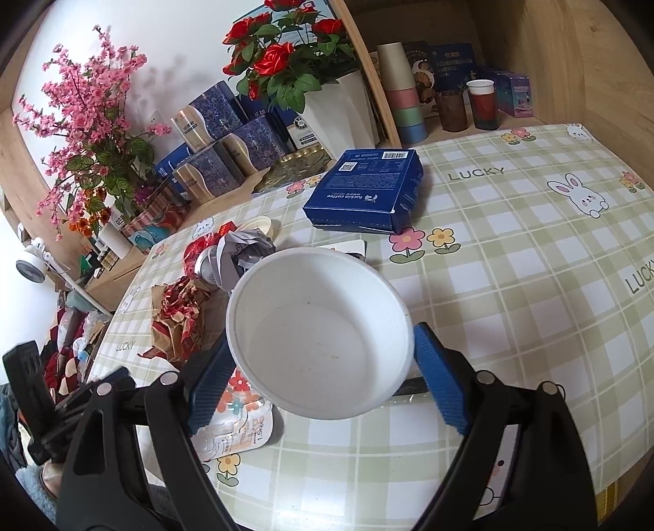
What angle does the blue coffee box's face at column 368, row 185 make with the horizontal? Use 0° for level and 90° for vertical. 5°
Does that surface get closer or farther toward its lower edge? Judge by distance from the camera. closer
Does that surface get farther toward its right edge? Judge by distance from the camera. no
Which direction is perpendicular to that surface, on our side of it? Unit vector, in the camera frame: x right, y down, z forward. [-0.30, -0.65, -0.70]
